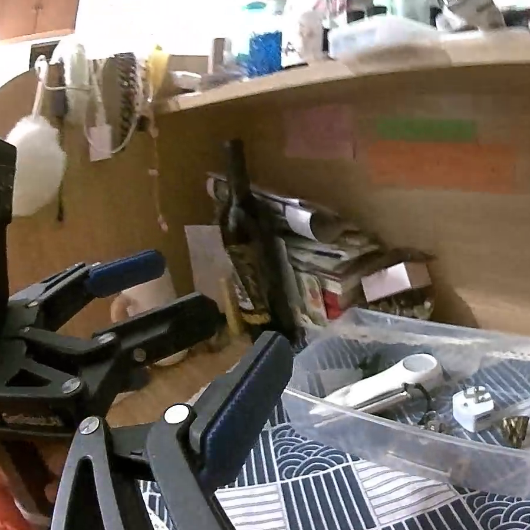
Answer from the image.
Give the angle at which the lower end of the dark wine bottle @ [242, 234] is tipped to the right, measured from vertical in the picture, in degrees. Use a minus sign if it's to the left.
8
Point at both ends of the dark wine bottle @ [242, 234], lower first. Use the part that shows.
[260, 328] and [233, 139]
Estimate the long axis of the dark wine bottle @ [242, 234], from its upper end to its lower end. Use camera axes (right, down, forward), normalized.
x=0.17, y=0.98, z=0.15
